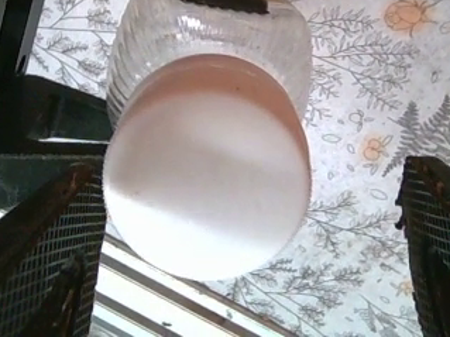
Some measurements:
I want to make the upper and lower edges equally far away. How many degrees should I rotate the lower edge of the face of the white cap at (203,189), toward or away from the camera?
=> turn it 26 deg toward the camera
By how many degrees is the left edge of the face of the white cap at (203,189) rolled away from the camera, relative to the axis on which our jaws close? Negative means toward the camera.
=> -3
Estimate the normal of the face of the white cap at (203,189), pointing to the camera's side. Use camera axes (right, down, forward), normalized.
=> [0.01, 0.40, -0.91]
